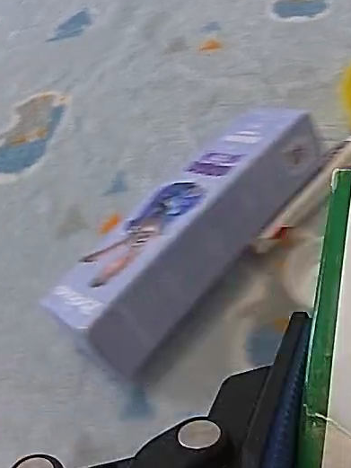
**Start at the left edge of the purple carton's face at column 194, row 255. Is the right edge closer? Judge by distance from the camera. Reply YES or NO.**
NO

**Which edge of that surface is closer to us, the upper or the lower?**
Upper

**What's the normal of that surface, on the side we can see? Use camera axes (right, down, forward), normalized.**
x=0.54, y=0.15, z=-0.82

